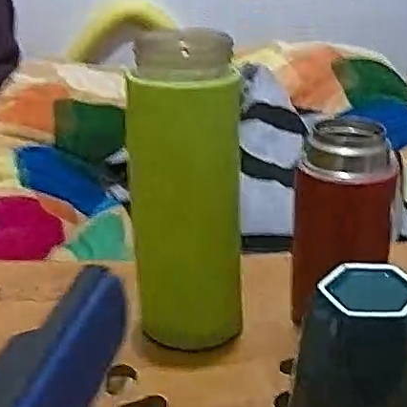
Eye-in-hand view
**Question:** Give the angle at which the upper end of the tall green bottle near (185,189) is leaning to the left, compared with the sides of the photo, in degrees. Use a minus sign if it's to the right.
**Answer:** 3

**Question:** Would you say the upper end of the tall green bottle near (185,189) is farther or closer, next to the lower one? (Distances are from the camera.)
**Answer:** closer

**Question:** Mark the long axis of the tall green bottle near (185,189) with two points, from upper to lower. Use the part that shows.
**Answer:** (182,29) and (196,349)

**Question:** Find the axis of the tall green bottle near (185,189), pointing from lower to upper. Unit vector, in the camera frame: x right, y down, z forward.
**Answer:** [-0.03, -0.91, -0.41]

